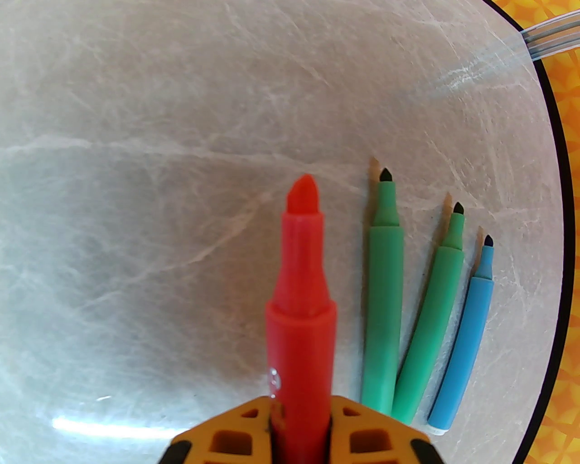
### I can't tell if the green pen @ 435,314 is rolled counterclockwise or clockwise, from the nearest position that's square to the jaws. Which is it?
clockwise

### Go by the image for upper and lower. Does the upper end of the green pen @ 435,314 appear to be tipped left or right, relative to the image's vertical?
right

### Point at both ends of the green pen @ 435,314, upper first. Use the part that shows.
459,203 and 395,420

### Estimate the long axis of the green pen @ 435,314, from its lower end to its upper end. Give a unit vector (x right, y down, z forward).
x=0.31, y=-0.94, z=0.15

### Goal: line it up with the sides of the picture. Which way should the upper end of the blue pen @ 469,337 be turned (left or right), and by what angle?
turn it left by 16 deg

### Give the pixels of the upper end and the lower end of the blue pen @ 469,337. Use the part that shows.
489,235 and 433,434

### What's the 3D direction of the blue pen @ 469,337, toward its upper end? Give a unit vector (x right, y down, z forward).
x=0.24, y=-0.97, z=0.10

